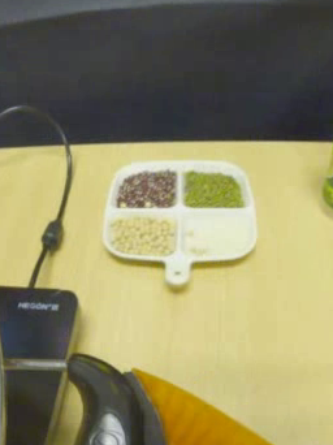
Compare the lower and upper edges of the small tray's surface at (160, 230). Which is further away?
Upper.
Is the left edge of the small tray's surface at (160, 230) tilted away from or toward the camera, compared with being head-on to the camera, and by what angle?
5° away.
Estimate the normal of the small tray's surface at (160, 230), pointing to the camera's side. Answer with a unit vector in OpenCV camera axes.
x=-0.05, y=-0.68, z=-0.73
